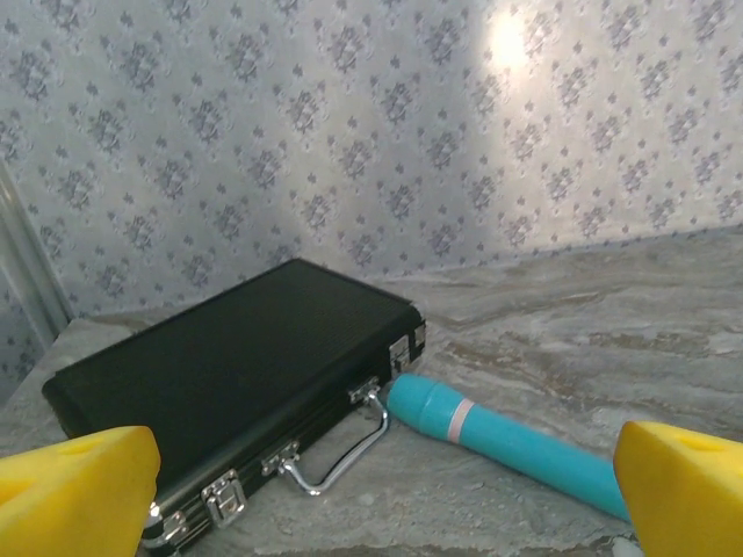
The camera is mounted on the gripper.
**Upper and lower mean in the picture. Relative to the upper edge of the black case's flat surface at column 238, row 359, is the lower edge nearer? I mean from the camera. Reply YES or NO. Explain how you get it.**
Normal (right, down, forward): x=-0.06, y=-0.87, z=-0.50
Result: YES

